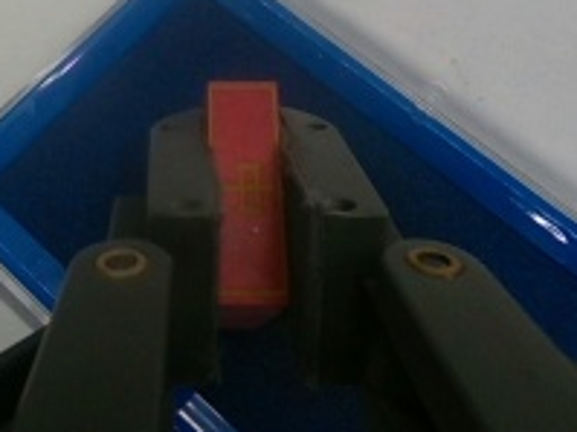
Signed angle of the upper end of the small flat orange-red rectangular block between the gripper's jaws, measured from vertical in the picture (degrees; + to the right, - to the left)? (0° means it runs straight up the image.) -3
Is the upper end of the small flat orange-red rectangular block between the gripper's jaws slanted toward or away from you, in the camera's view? Away from me.
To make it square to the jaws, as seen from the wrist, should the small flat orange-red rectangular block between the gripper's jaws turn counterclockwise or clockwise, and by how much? Turn it 1 degree clockwise.
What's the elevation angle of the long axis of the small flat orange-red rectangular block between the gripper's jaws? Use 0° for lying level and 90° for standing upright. 1 degree.
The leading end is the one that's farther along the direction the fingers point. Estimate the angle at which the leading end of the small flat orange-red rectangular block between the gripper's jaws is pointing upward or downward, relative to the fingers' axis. 49 degrees upward.
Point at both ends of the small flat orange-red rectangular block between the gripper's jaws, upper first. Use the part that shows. [244, 80] and [256, 325]
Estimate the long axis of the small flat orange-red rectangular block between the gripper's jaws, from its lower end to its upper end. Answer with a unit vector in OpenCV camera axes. x=-0.06, y=-0.97, z=0.25
